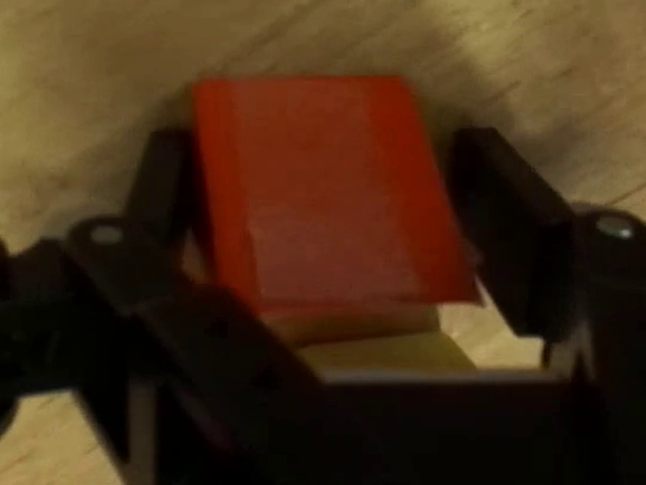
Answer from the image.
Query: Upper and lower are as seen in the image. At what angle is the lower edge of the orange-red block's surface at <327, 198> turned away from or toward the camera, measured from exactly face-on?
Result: Toward by 30°.
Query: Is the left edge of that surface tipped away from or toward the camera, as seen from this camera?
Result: Toward.
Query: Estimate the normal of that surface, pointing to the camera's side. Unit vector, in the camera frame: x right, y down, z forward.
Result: [0.20, -0.44, -0.87]
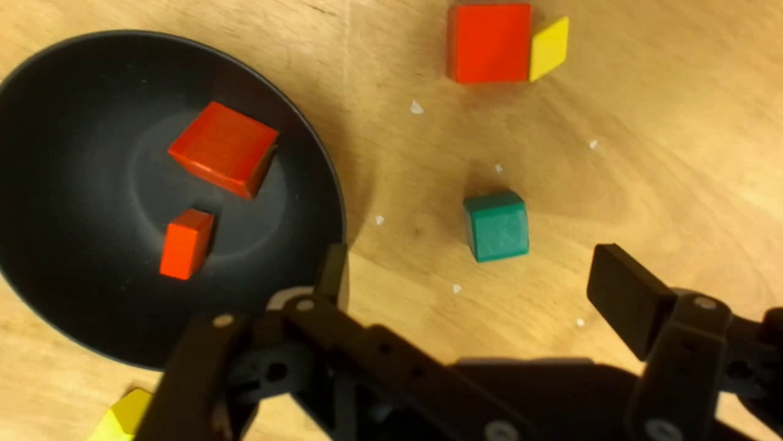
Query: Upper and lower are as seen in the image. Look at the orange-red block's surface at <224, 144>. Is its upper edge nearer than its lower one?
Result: No.
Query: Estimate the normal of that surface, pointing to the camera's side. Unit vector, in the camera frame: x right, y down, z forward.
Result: [0.40, -0.53, -0.75]
